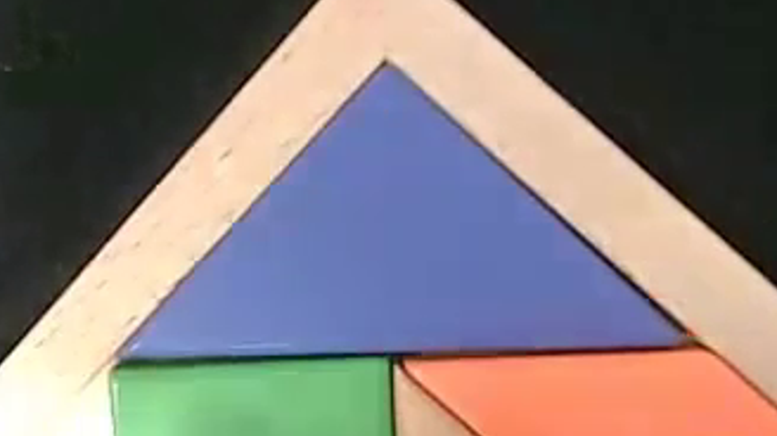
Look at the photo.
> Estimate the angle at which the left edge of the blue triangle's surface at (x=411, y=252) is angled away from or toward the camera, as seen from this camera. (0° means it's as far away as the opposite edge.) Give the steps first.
Normal (right, down, forward): (0.07, 0.07, -0.99)
Result: Toward the camera by 5°
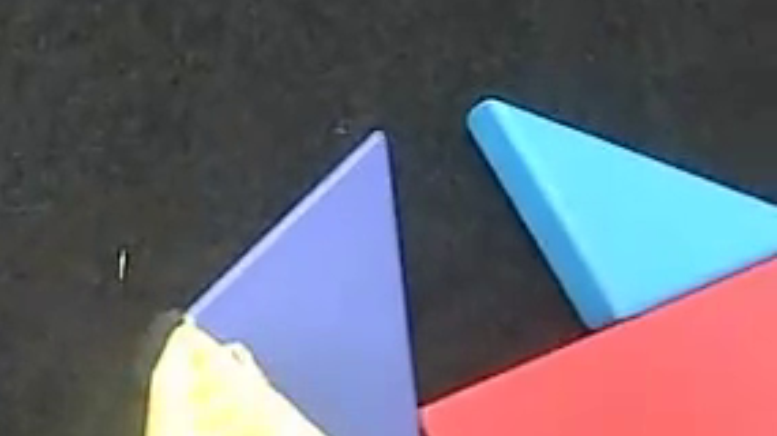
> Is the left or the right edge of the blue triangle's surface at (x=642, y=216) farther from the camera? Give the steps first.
Normal (right, down, forward): (0.40, -0.28, -0.87)
Result: The right edge
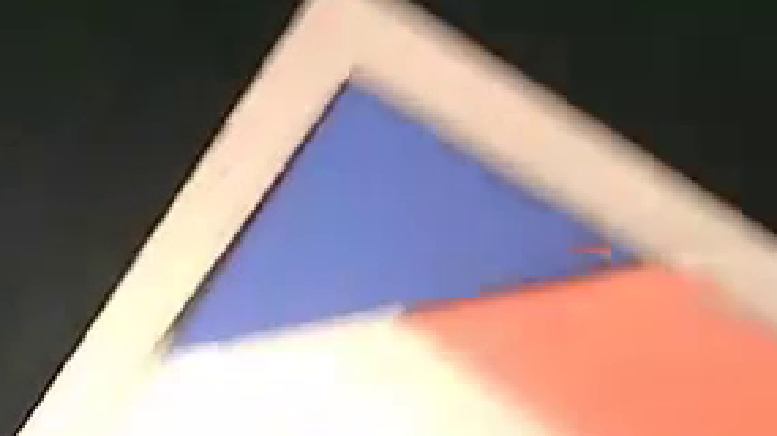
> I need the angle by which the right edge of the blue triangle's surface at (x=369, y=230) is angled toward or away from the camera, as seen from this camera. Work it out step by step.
Normal (right, down, forward): (0.10, 0.07, -0.99)
Result: Away from the camera by 5°
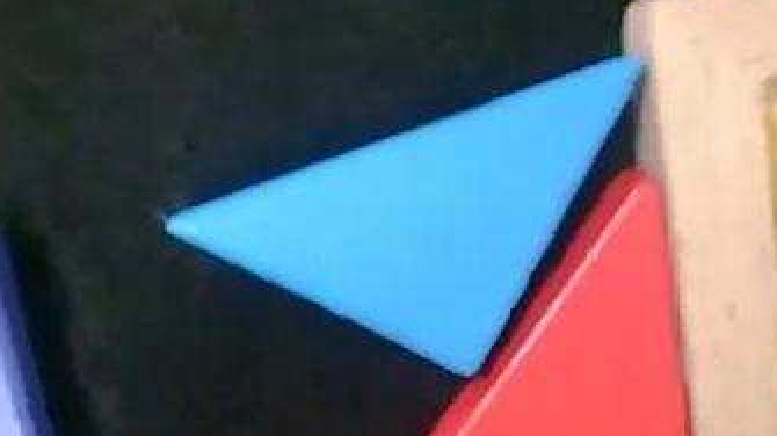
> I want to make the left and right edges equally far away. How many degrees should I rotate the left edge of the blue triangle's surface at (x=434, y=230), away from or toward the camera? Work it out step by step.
Normal (right, down, forward): (0.11, 0.18, -0.98)
Result: Turn it away from the camera by 9°
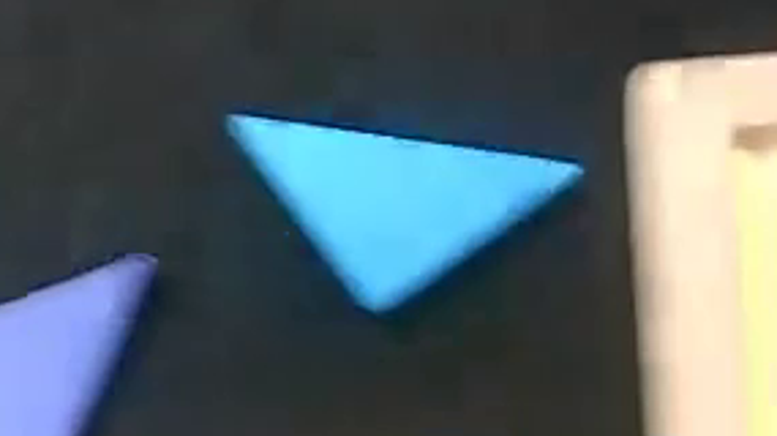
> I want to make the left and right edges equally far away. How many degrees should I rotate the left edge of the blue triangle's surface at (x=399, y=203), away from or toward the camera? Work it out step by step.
Normal (right, down, forward): (0.16, -0.07, -0.98)
Result: Turn it away from the camera by 10°
